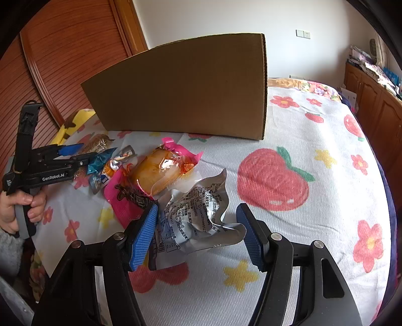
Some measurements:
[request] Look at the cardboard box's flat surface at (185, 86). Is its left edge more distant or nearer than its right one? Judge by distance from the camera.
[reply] More distant.
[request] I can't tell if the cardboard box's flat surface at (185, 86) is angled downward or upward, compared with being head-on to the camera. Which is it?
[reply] Downward.
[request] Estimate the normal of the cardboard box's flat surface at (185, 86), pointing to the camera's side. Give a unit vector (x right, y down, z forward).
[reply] (-0.34, 0.75, -0.57)
